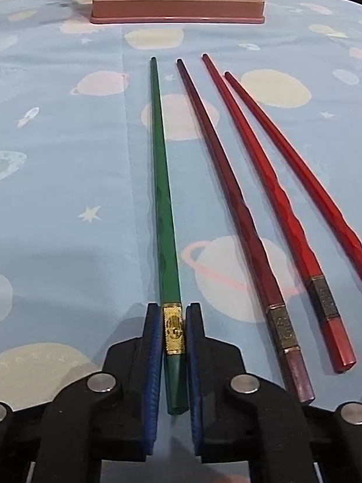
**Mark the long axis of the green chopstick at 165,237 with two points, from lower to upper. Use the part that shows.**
179,415 and 152,57

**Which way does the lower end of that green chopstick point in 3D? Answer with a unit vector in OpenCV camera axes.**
x=0.09, y=0.80, z=-0.59

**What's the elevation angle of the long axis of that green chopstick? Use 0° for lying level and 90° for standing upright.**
1°

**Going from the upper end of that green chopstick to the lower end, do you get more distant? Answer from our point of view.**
no

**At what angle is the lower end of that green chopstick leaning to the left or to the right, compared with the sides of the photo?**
4° to the right

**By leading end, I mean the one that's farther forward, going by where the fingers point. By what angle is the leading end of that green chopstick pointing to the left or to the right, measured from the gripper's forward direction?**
5° to the left

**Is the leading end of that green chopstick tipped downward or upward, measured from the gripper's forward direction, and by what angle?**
35° upward

